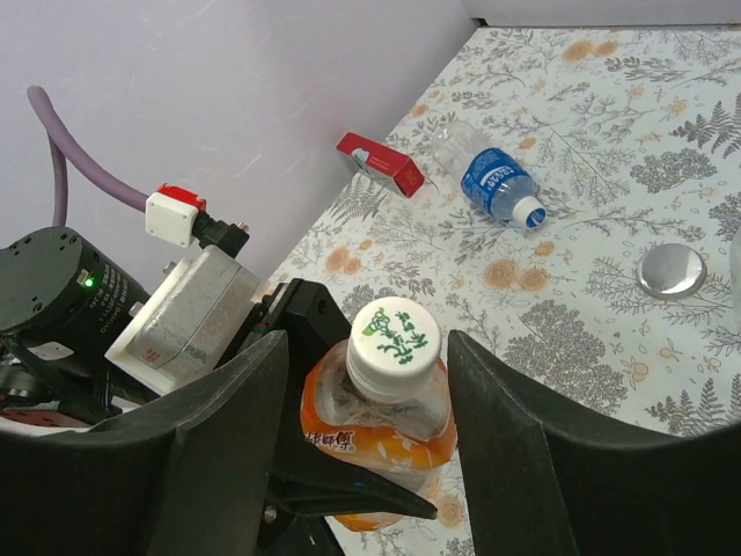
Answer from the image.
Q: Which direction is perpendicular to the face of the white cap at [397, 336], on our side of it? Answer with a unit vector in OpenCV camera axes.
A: (0.03, -0.57, -0.82)
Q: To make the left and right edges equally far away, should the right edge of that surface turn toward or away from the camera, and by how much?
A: turn it toward the camera by 5°
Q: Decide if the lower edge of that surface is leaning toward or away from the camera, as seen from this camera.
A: toward
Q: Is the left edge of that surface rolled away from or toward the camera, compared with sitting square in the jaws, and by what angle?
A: toward by 2°
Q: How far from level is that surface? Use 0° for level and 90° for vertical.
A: 37°
